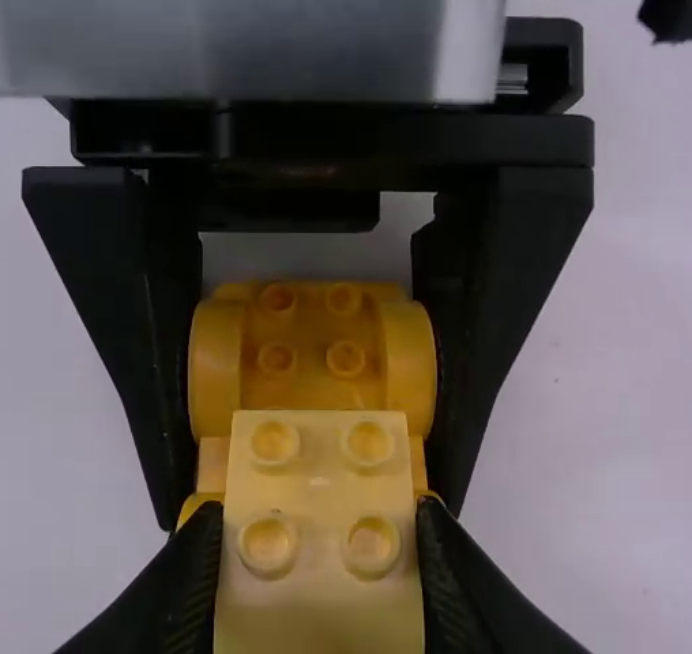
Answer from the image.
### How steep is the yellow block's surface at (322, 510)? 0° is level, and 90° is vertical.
4°

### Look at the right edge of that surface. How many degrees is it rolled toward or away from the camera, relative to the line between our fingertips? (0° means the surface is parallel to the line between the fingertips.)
away by 3°

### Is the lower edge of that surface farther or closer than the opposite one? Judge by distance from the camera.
closer

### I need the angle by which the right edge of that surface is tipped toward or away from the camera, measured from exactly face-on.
away by 3°

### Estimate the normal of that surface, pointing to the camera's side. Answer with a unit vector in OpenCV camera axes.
x=0.09, y=-0.51, z=-0.85

